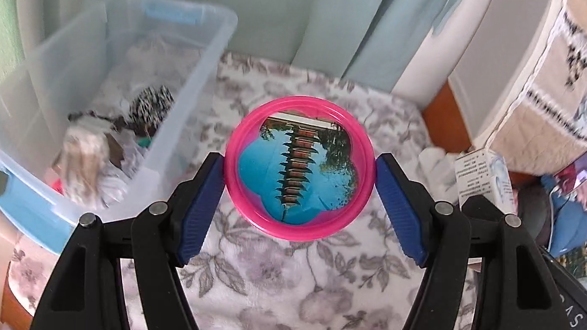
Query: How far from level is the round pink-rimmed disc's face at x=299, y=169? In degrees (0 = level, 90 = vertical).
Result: 26°
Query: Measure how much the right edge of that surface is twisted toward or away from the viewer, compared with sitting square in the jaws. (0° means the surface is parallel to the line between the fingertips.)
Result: 0°
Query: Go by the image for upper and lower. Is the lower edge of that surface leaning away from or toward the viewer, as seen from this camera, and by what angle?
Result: toward by 11°
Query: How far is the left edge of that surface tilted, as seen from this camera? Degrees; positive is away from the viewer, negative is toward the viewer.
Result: -1
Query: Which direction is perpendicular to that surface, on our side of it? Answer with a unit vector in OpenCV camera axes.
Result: (-0.01, -0.21, -0.98)
